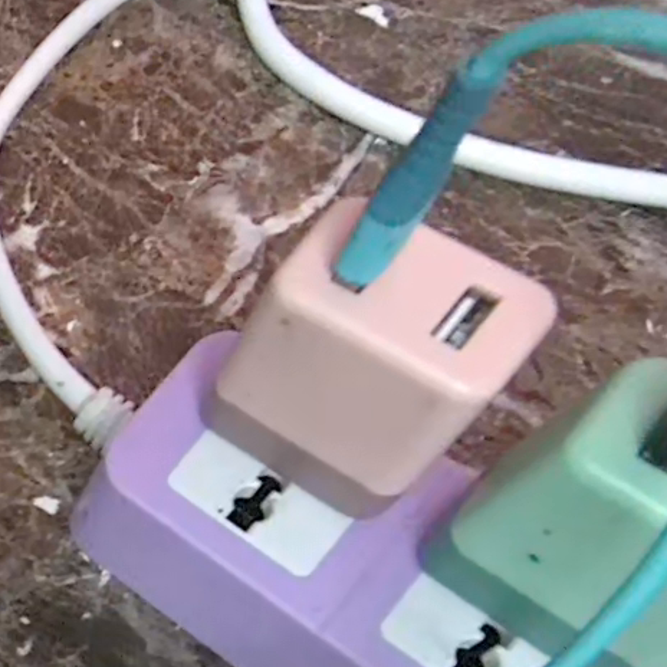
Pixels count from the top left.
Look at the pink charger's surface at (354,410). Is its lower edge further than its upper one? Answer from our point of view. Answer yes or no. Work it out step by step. Normal (right, down, forward): [-0.43, 0.64, -0.63]
Result: yes
